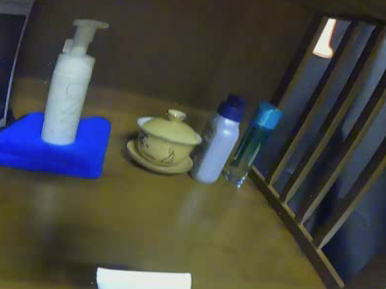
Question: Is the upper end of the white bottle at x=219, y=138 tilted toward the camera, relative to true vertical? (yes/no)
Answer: no

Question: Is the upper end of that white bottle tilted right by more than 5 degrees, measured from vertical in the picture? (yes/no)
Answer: yes

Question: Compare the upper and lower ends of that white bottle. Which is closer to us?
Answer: upper

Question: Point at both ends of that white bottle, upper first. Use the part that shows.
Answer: x=236, y=95 and x=202, y=182

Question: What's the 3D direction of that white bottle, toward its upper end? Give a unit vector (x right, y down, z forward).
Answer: [0.29, -0.94, -0.20]

